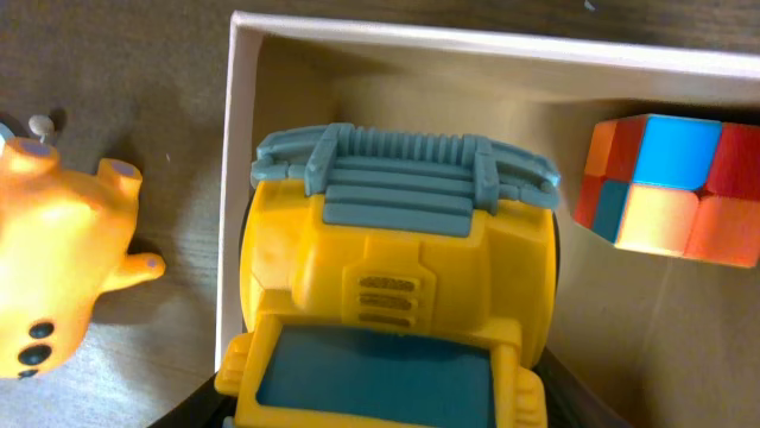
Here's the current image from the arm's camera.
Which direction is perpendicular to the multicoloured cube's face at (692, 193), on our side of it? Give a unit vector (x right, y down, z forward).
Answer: (-0.20, 0.16, -0.97)
